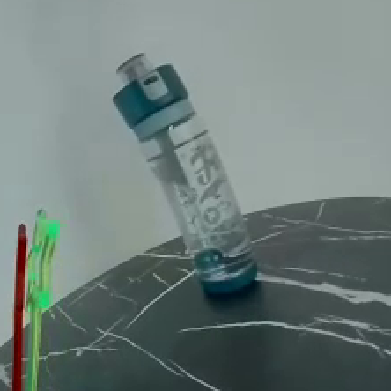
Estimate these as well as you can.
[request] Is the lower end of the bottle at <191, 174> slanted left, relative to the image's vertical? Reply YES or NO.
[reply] NO
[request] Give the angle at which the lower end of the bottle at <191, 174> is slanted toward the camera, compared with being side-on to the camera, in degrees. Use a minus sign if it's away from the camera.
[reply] -10
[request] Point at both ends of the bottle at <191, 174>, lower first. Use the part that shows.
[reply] <233, 293> and <129, 60>
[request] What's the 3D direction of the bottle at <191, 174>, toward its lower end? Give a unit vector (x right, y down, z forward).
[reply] [0.38, 0.90, 0.21]
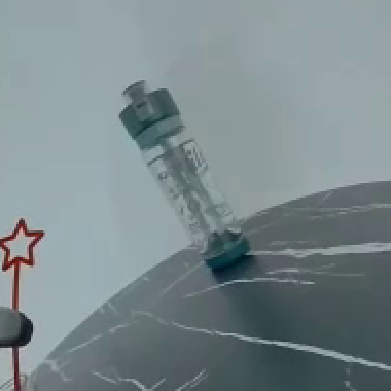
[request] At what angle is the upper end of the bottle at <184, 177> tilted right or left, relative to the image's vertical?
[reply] 29 deg left
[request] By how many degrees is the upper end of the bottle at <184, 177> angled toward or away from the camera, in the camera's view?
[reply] 0 deg
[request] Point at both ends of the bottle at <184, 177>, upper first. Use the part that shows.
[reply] <131, 85> and <232, 263>
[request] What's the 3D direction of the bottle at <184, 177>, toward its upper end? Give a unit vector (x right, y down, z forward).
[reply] [-0.49, -0.87, -0.07]
